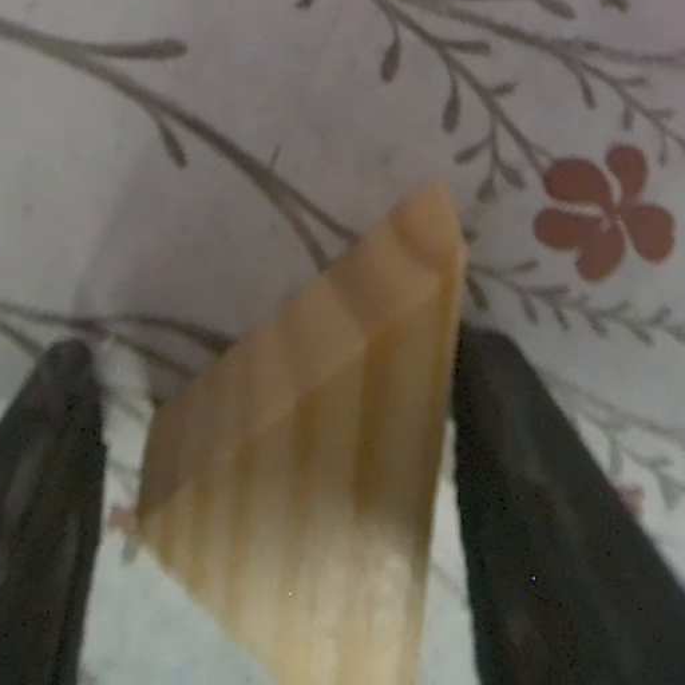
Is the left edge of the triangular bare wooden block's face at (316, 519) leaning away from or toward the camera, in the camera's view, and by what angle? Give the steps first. Normal (right, down, forward): x=0.05, y=0.55, z=-0.84
Result: 2 degrees toward the camera.
